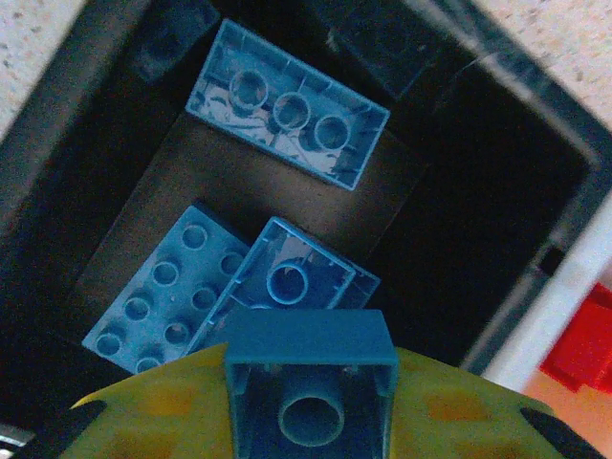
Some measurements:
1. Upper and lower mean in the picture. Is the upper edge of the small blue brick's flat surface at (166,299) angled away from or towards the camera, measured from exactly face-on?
Towards
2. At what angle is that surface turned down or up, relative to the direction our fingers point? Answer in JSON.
{"direction": "up", "degrees": 19}
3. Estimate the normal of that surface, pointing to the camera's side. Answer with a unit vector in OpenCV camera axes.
[0.15, 0.13, -0.98]
